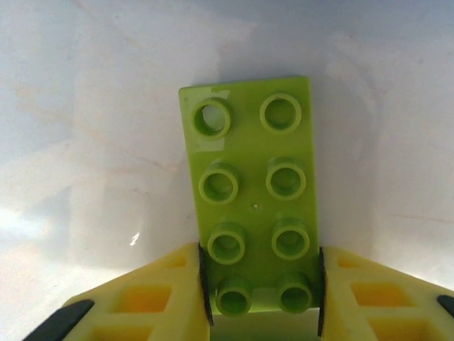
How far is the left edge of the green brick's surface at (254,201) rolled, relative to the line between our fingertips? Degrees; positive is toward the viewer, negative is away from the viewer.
-2
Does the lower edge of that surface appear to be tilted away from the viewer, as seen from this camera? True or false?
True.
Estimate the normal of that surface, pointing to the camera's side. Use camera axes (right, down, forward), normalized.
[-0.15, 0.30, -0.94]
